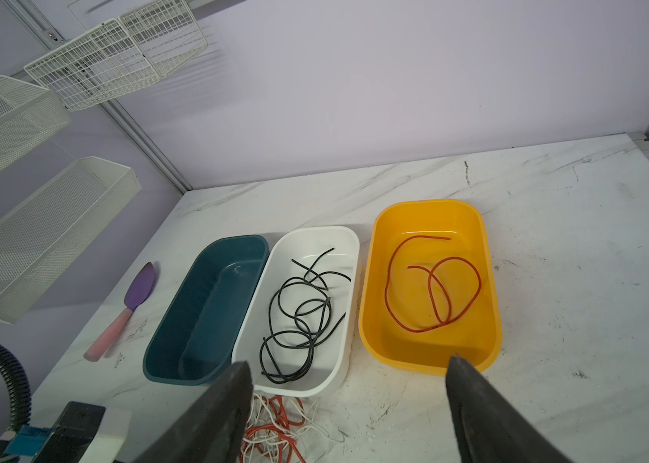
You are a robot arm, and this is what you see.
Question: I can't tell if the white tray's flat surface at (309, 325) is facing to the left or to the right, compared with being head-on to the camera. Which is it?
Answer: left

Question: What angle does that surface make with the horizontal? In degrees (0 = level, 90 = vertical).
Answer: 1°

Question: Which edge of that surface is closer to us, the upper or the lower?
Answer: lower

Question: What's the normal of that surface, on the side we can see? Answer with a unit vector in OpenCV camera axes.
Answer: (-0.34, -0.62, -0.70)

